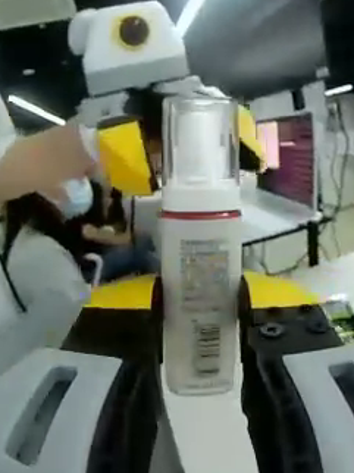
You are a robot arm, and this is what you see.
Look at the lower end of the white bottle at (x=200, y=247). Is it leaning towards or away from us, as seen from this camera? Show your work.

Ends: lower (x=200, y=394); upper (x=201, y=97)
Axis, upper to lower (right, down, forward): [0.00, 0.98, 0.22]
Result: away from us

